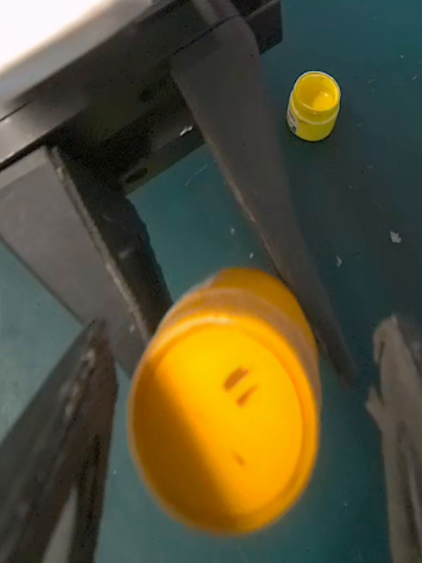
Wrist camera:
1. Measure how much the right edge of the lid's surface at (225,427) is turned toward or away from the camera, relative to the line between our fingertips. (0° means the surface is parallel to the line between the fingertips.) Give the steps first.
Normal (right, down, forward): [-0.06, 0.20, -0.98]
Line between the fingertips: [1.00, 0.02, -0.04]
Result: 1 degree toward
